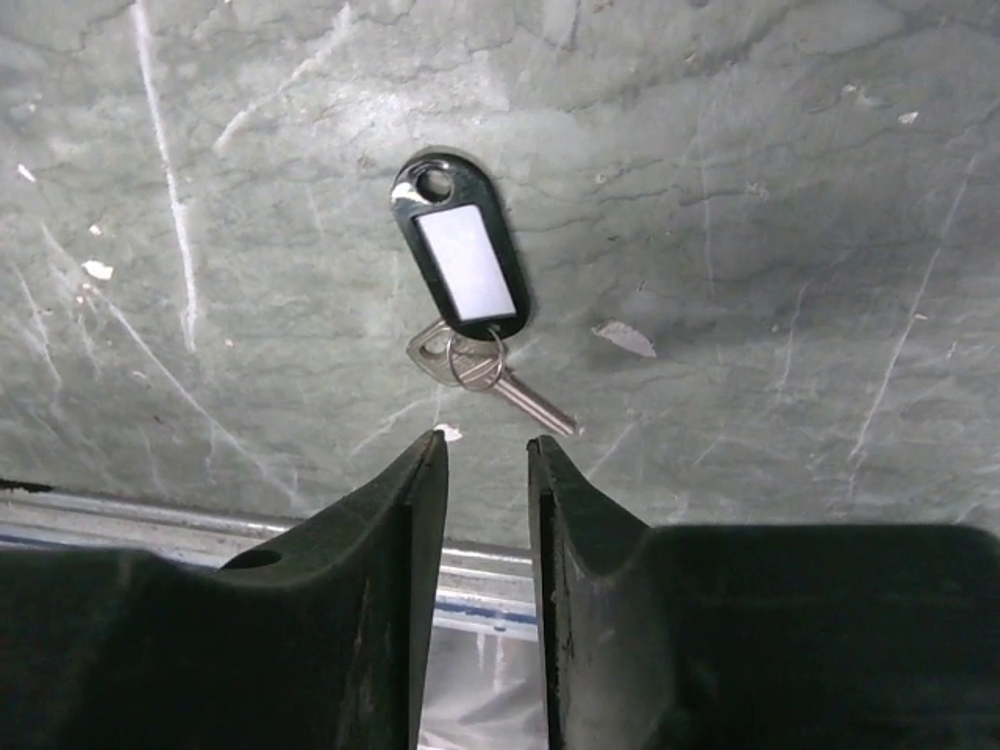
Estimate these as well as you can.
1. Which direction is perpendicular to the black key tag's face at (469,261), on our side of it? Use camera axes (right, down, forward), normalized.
(-0.16, 0.72, -0.67)
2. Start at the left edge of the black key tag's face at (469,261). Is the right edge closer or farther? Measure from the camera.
closer
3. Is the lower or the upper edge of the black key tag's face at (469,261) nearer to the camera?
upper
